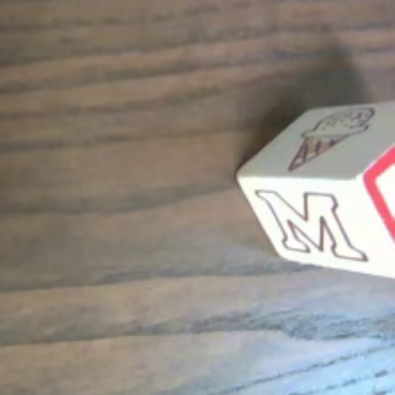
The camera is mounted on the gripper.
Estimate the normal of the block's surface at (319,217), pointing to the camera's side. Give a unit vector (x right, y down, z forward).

[-0.61, 0.59, -0.53]

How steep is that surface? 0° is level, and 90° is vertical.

89°

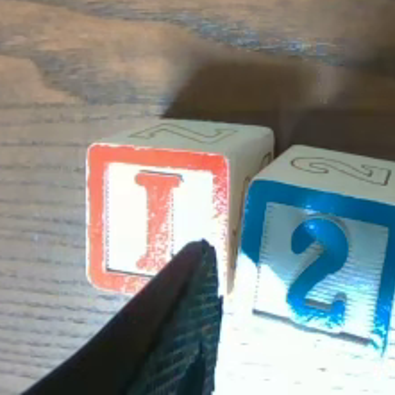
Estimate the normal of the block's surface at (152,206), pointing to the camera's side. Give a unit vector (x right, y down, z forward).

[-0.41, 0.25, -0.88]

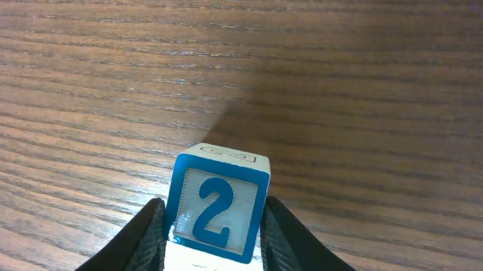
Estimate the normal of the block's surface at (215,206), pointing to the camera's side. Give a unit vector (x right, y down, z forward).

[0.01, 0.05, -1.00]

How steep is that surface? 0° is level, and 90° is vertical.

6°

